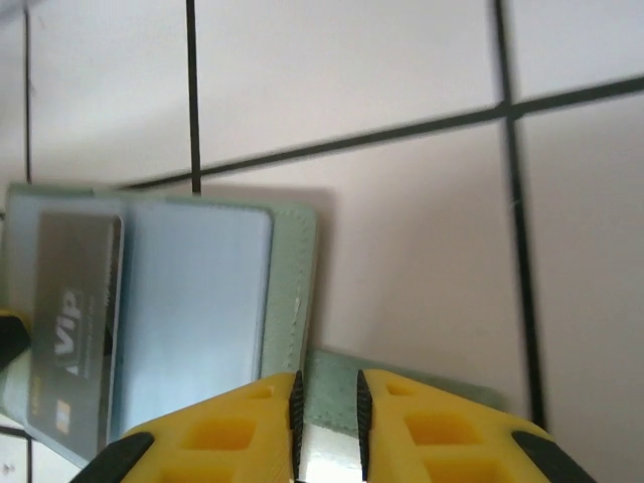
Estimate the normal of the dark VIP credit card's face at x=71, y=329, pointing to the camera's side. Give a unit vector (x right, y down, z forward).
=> x=-0.44, y=-0.03, z=-0.90
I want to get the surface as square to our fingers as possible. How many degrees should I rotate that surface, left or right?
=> turn it 28 degrees right
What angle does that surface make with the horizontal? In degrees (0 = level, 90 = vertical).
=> 2 degrees
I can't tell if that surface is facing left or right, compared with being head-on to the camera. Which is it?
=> left
